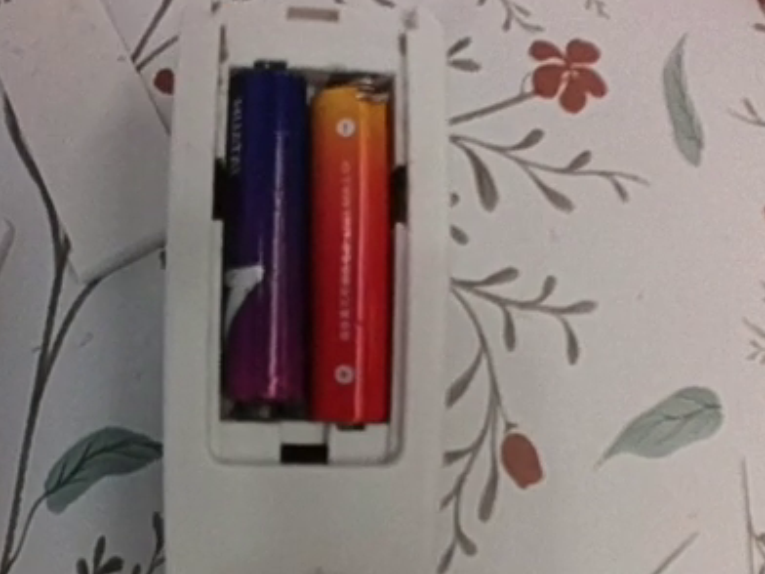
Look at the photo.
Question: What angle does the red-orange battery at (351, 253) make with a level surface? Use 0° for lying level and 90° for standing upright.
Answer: 3 deg

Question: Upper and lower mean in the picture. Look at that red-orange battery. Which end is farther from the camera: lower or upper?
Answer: the upper end

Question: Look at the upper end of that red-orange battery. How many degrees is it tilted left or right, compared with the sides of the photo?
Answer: 0 deg

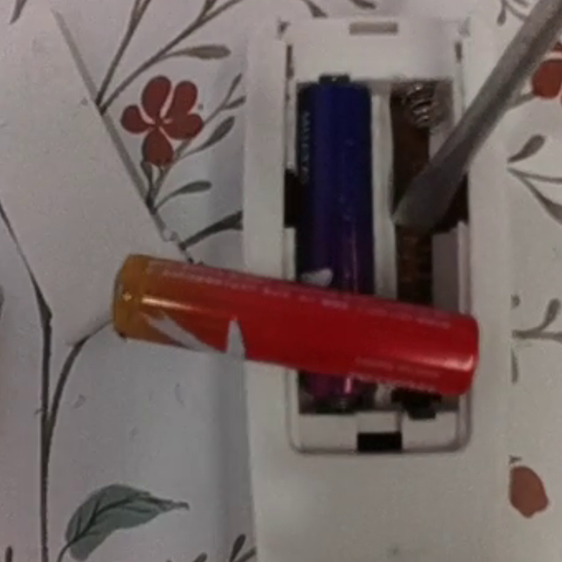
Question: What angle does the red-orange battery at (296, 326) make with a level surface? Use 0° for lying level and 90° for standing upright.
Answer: 2 deg

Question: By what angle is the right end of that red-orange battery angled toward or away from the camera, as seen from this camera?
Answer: toward the camera by 3 deg

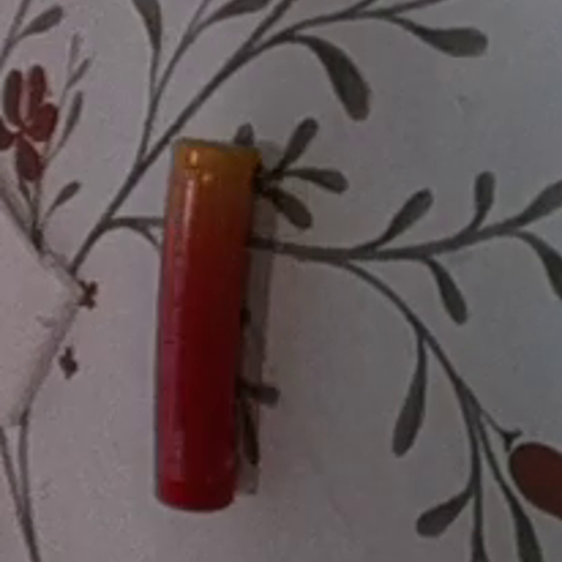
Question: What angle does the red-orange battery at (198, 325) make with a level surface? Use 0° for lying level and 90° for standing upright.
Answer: 0 deg

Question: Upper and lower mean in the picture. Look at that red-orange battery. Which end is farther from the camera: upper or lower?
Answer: the lower end

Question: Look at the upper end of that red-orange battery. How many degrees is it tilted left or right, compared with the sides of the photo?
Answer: right by 3 deg

